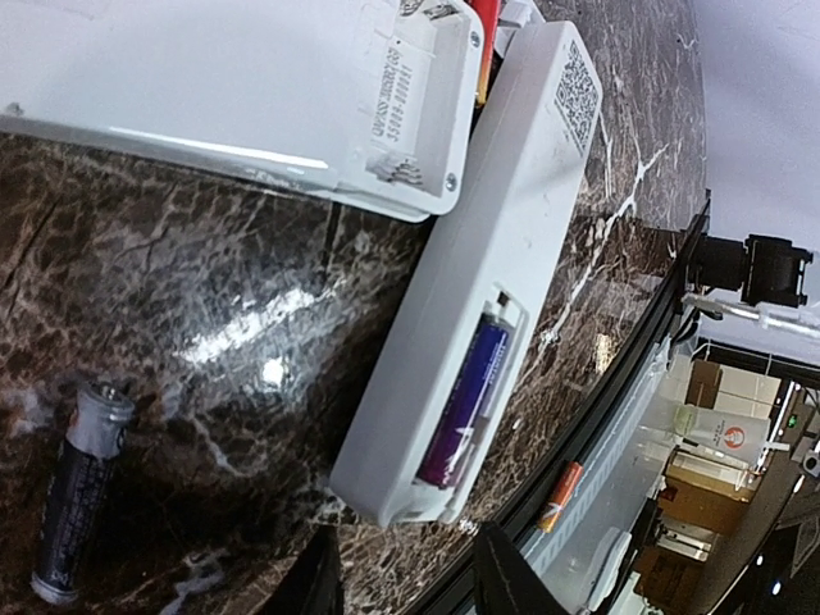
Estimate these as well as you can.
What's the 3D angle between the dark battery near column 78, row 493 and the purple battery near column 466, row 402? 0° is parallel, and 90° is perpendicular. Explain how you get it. Ends: upper column 112, row 386; lower column 54, row 604
Axis, lower to upper (right, down, forward): x=0.41, y=-0.90, z=0.16
Other ends: upper column 498, row 318; lower column 432, row 484
Other axis, lower to upper: x=0.38, y=-0.91, z=0.20
Result: 3 degrees.
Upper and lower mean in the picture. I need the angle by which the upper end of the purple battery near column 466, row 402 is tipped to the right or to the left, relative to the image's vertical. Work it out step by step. Ends: upper column 498, row 318; lower column 432, row 484
Result: To the right by 22 degrees.
